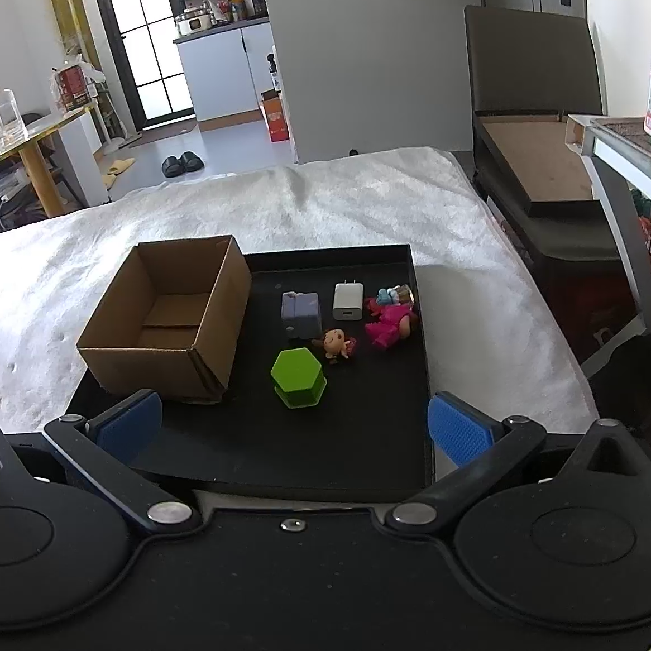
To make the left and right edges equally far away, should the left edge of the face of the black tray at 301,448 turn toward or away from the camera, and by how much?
Turn it toward the camera by 11 deg

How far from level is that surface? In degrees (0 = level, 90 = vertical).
1 deg

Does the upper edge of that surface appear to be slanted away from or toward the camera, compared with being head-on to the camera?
Away

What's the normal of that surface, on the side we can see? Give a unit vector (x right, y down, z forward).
[-0.13, -0.70, -0.71]

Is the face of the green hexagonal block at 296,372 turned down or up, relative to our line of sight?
Up

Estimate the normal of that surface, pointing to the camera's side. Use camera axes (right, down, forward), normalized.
[-0.06, -0.52, -0.85]

